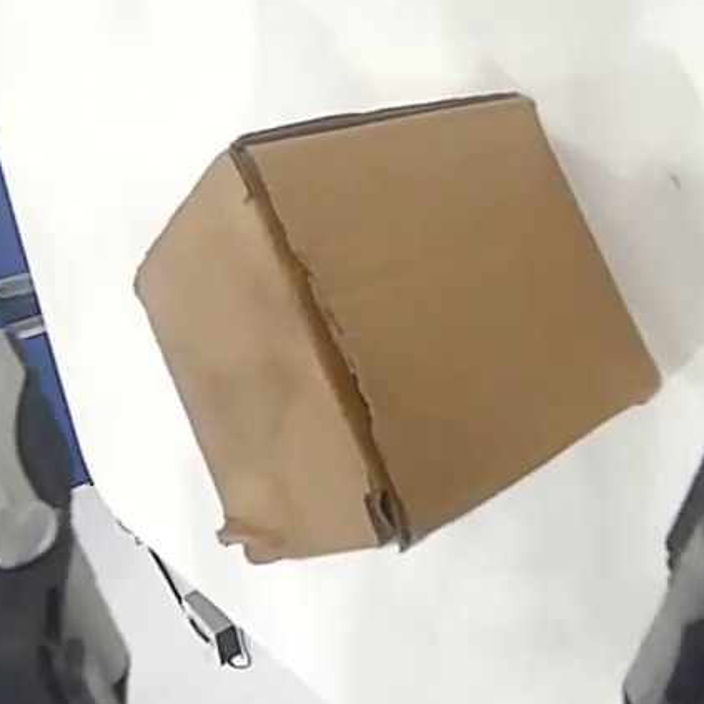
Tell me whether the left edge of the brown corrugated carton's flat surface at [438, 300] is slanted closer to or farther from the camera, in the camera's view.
Closer to the camera
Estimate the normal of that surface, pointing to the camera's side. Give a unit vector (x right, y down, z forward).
x=0.46, y=-0.20, z=-0.86
